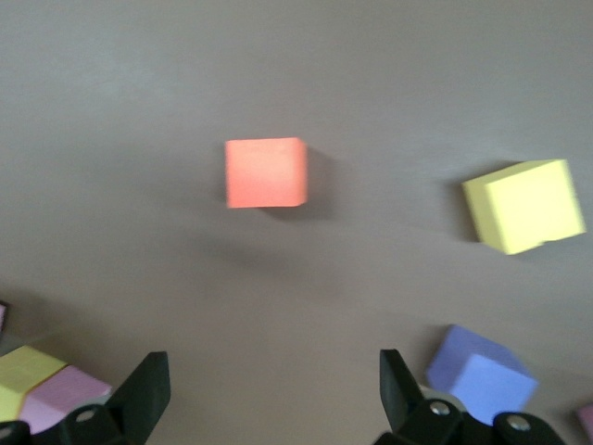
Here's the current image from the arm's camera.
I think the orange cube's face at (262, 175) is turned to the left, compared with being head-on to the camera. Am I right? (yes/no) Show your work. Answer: Normal (right, down, forward): (-0.14, 0.11, -0.99)
Result: yes
